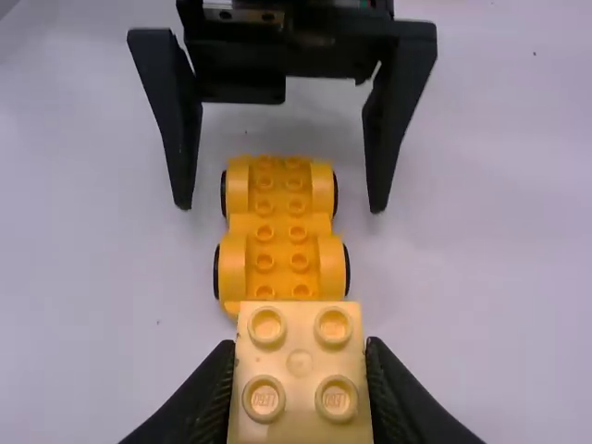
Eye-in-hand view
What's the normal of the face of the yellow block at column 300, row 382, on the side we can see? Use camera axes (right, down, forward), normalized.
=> [0.00, -0.52, -0.85]
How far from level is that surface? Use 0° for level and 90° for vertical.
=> 5°.
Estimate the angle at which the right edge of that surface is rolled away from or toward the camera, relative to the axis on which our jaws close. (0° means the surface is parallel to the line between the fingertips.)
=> 1° away from the camera.
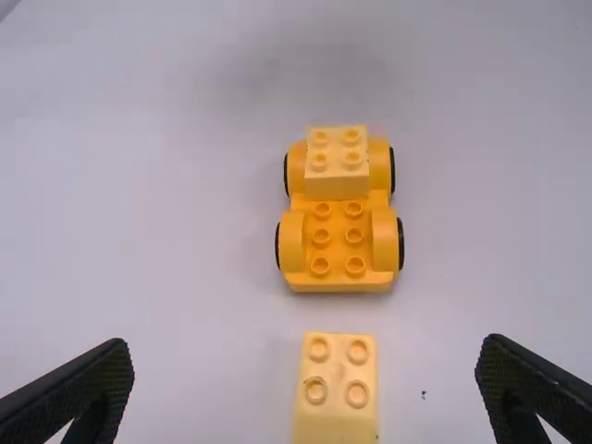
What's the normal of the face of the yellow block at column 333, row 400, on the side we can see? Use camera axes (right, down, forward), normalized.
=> [-0.17, -0.49, -0.85]
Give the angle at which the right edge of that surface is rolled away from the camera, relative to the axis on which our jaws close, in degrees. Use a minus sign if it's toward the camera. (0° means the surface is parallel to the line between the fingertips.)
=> -8
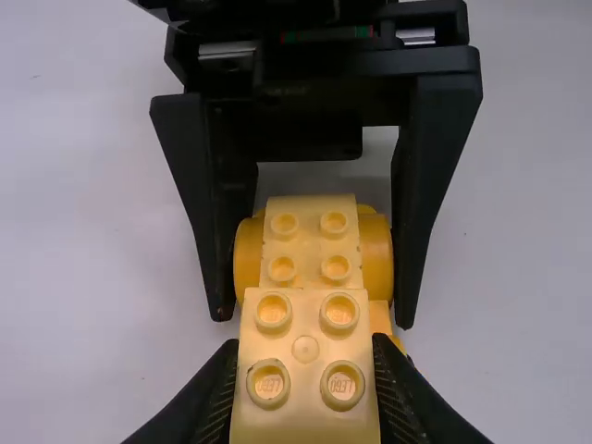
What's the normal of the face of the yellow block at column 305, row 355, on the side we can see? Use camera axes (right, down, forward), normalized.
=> [-0.05, -0.63, -0.78]
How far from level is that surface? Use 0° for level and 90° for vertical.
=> 4°.
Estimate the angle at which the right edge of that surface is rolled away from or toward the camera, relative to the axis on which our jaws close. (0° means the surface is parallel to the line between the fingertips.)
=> 2° toward the camera.
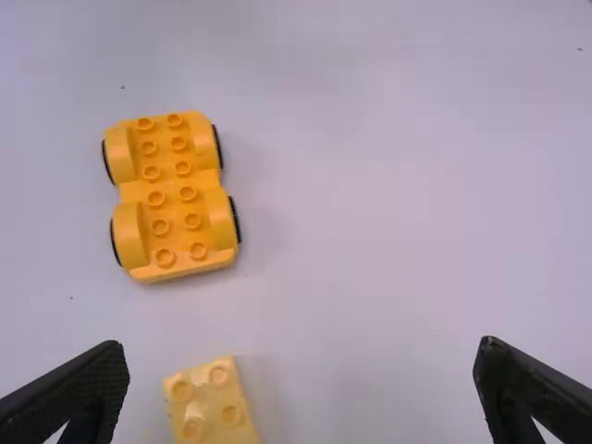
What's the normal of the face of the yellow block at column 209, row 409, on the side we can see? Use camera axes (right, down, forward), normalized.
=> [0.22, -0.45, -0.87]
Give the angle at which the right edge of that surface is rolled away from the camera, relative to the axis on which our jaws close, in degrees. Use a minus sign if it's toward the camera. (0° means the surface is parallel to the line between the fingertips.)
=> 14
